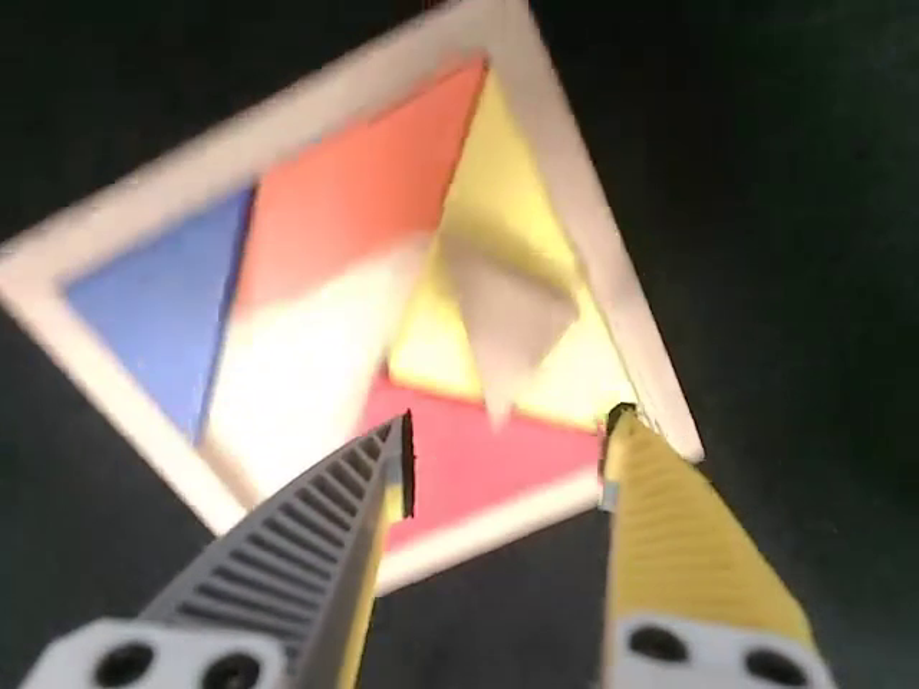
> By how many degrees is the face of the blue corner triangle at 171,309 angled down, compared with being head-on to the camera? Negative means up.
26
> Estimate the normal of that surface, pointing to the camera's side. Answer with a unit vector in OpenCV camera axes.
[0.14, 0.47, -0.87]
